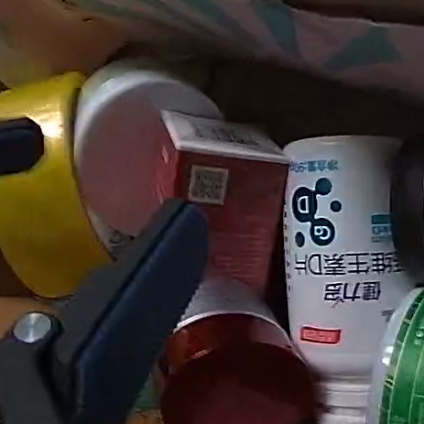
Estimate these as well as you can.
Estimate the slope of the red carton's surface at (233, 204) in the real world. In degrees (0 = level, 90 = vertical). 51 deg
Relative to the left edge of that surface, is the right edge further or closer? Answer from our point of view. Further
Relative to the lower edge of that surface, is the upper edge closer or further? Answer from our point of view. Closer
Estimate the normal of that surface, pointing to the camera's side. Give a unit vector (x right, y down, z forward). x=0.14, y=0.36, z=-0.92
